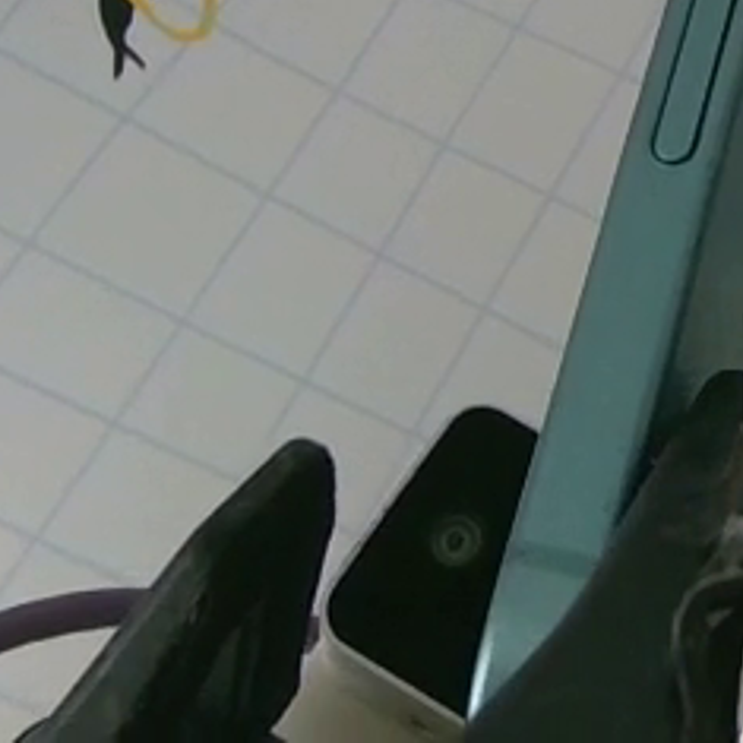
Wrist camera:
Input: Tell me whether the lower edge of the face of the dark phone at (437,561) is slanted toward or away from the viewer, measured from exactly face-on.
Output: Toward
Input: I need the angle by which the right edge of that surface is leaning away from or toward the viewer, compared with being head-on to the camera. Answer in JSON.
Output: {"direction": "away", "degrees": 8}
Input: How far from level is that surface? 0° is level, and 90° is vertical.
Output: 86 degrees
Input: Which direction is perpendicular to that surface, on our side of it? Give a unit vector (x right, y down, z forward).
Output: [0.09, -0.29, -0.95]
